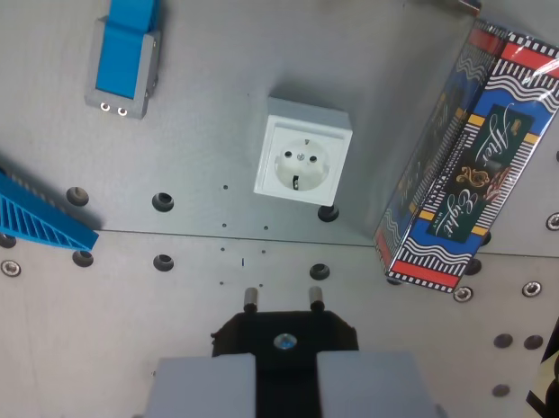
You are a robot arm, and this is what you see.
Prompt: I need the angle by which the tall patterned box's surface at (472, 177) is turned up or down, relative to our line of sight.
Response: 23 degrees down

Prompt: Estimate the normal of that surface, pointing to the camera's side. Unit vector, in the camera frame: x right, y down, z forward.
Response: [0.02, 0.42, -0.91]

